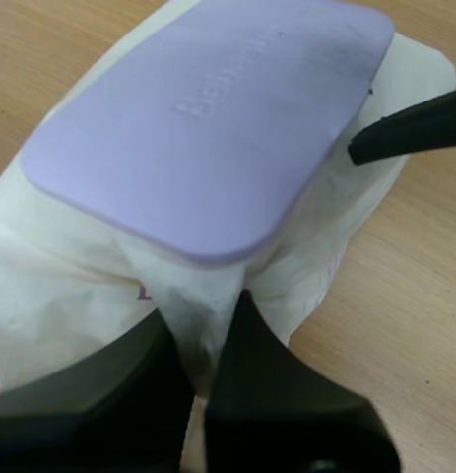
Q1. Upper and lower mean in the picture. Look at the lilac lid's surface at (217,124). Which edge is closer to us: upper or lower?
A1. Lower.

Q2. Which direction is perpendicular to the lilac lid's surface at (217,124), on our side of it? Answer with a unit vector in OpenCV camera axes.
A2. [-0.04, -0.51, -0.86]

